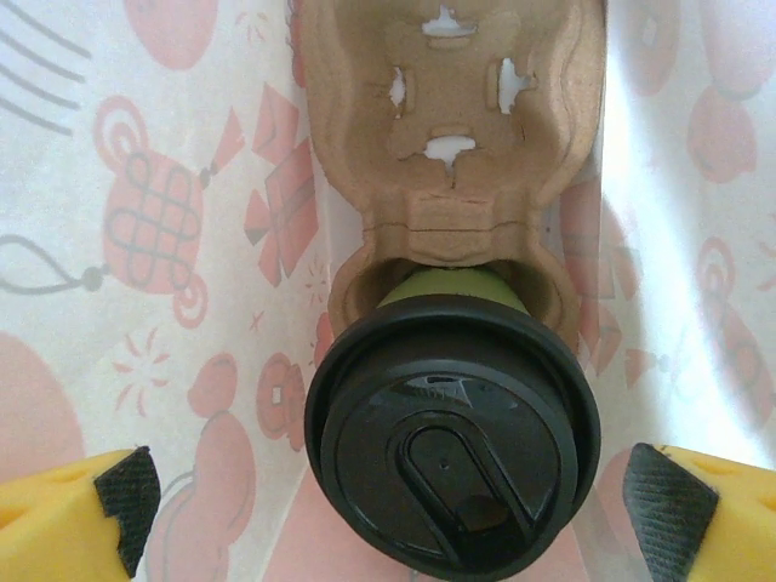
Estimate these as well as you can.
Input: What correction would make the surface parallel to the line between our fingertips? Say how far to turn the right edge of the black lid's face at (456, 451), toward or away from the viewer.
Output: turn it 10° away from the viewer
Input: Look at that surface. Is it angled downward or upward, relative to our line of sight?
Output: downward
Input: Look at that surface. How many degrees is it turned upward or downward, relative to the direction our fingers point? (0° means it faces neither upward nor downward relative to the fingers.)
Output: 6° upward
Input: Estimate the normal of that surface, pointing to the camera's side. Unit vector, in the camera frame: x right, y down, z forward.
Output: x=-0.17, y=0.34, z=-0.93
